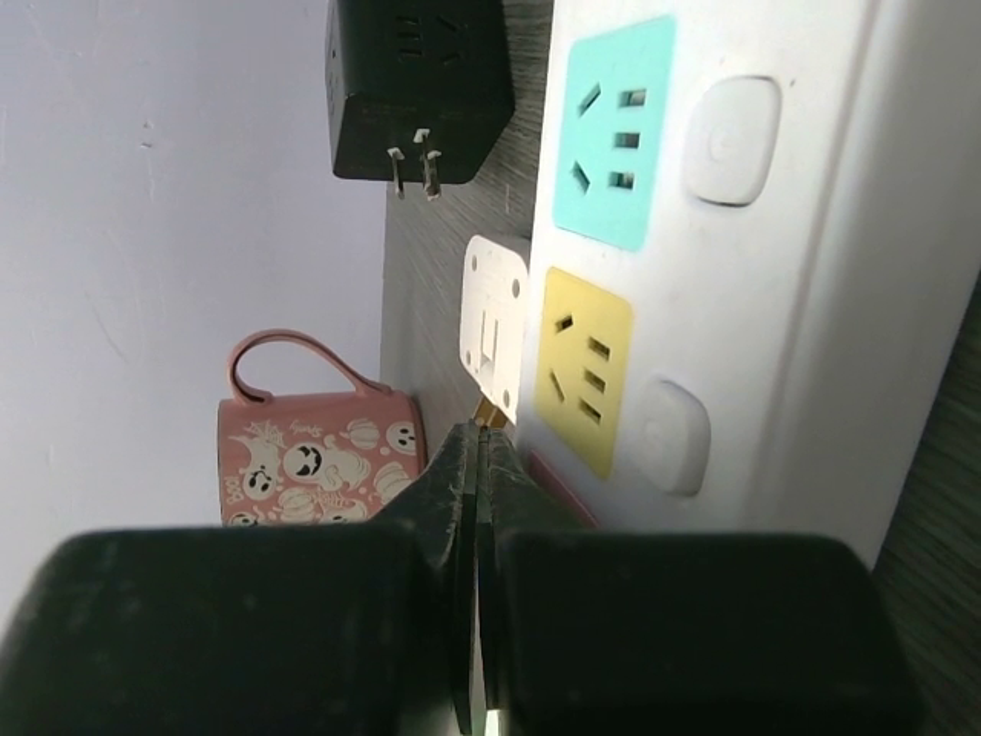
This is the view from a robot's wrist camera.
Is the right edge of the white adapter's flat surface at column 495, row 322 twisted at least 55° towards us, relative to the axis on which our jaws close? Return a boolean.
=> true
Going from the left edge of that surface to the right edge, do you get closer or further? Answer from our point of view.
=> closer
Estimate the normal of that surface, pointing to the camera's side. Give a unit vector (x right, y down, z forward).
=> x=-0.94, y=0.06, z=-0.34
